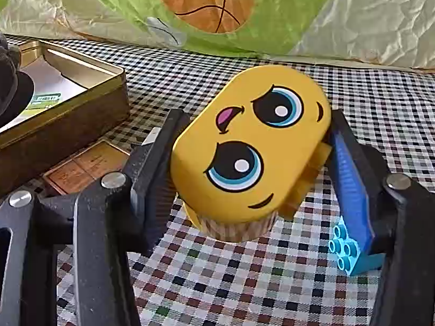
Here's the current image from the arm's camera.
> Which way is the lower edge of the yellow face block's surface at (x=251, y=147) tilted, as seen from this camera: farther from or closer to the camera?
closer
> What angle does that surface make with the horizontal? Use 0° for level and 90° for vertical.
25 degrees
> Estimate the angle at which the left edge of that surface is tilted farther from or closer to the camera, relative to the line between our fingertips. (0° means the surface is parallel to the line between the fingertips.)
closer by 2 degrees
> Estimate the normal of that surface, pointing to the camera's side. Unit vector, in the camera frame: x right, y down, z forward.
(-0.05, -0.42, -0.90)
